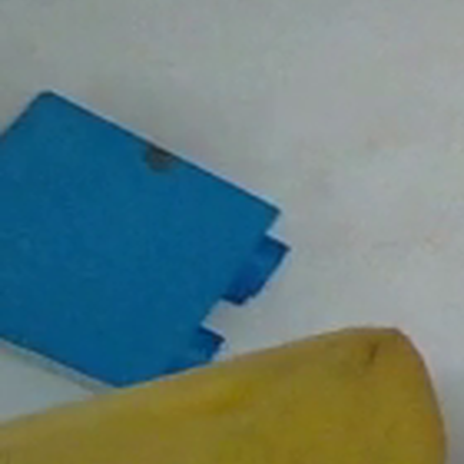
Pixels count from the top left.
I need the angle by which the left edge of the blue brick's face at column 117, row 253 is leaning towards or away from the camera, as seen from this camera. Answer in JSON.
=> {"direction": "towards", "degrees": 2}
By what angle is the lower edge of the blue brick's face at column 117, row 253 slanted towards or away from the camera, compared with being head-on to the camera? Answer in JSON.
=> {"direction": "towards", "degrees": 6}
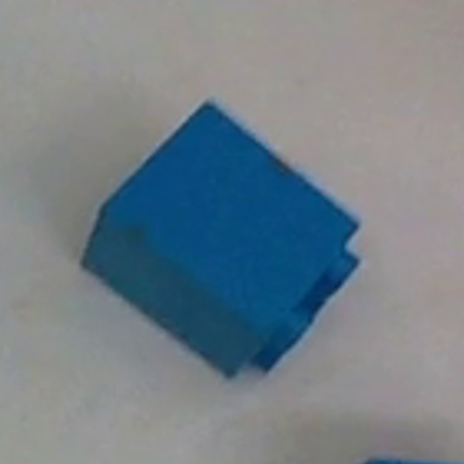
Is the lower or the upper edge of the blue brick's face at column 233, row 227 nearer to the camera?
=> lower
